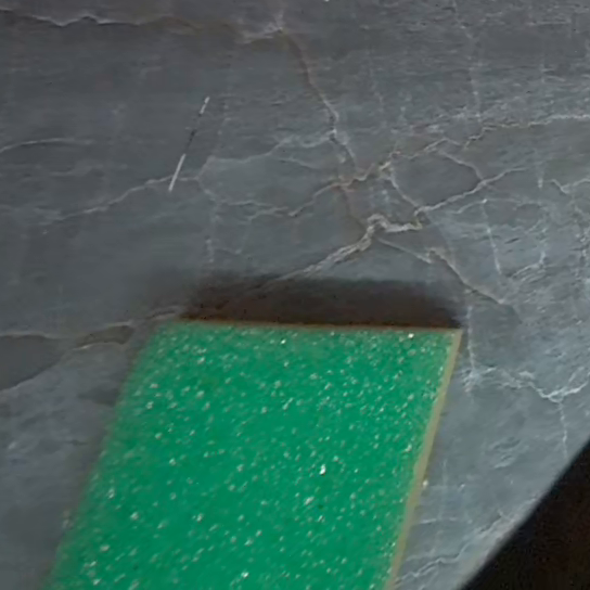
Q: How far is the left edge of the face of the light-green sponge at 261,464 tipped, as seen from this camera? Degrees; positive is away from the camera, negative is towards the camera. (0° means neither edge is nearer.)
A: 12
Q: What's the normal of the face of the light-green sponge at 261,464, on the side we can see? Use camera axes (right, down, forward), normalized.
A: [-0.20, 0.02, -0.98]
